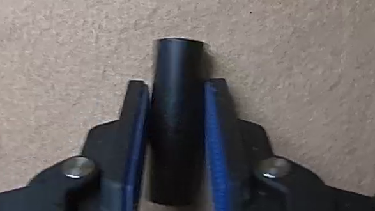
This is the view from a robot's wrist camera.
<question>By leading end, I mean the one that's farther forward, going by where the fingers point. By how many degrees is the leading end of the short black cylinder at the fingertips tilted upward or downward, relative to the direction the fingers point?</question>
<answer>64 degrees up</answer>
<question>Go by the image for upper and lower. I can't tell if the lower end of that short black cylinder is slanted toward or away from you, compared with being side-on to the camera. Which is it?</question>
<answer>away</answer>
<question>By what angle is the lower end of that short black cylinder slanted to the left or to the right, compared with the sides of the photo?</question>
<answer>1 degree right</answer>
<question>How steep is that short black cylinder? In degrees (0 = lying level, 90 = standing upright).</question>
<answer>5 degrees</answer>
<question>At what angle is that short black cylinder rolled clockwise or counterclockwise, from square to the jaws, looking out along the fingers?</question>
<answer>1 degree CCW</answer>
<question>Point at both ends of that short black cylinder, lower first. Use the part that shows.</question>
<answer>178,206 and 176,38</answer>
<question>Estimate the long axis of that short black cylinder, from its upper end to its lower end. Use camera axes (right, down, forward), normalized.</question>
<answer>x=0.01, y=1.00, z=0.09</answer>
